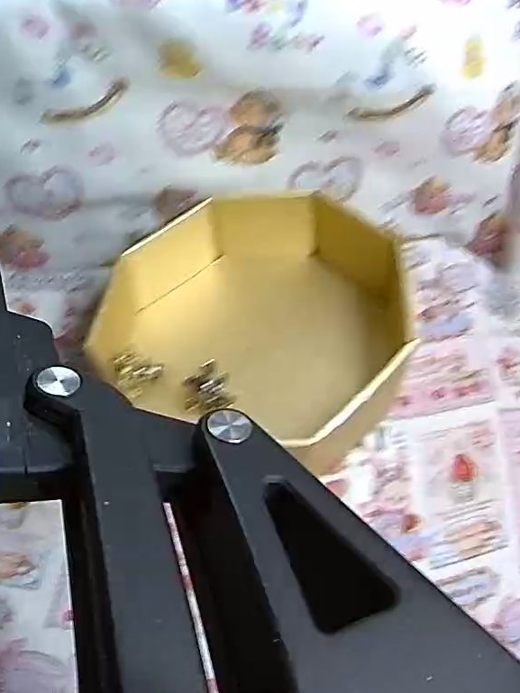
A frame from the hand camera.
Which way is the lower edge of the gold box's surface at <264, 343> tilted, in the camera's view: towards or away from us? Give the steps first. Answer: Normal (right, down, forward): [0.00, -0.60, -0.80]
Result: Towards
